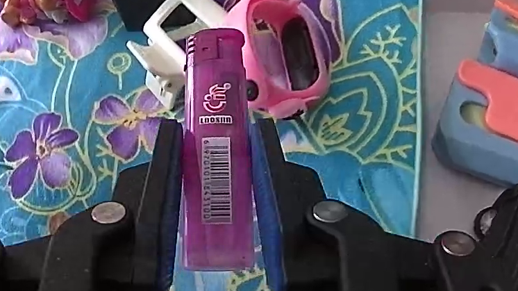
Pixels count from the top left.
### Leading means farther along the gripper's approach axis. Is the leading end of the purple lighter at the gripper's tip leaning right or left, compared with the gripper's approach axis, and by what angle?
1 degree left.

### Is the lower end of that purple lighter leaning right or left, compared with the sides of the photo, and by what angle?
1 degree right.

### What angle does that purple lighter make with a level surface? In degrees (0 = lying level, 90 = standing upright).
3 degrees.

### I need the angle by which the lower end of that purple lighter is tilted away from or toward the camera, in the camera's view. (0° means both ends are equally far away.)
24 degrees toward the camera.

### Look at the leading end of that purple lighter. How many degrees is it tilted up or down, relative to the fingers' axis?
36 degrees up.

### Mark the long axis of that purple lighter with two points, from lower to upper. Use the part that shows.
219,270 and 215,29

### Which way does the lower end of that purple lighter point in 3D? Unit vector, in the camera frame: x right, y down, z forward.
[0.07, 0.92, -0.38]

